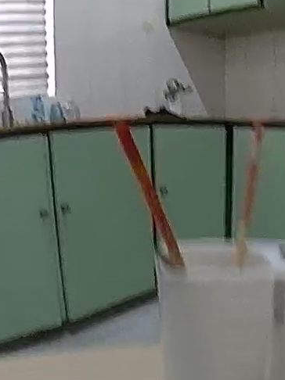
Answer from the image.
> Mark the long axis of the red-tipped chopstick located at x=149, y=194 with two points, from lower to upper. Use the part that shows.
x=180, y=267 and x=118, y=121
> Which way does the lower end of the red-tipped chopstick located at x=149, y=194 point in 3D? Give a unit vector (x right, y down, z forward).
[0.34, 0.79, 0.52]
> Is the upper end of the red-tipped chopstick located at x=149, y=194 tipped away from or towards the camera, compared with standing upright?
Towards.
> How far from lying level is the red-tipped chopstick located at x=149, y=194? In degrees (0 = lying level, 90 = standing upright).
59 deg.
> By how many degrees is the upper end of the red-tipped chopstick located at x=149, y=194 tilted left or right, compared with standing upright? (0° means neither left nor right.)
19 deg left.
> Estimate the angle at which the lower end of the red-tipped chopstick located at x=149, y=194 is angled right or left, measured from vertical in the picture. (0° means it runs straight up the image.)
23 deg right.
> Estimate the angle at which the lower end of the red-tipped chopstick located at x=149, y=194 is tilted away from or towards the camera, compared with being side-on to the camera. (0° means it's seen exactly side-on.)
33 deg away.
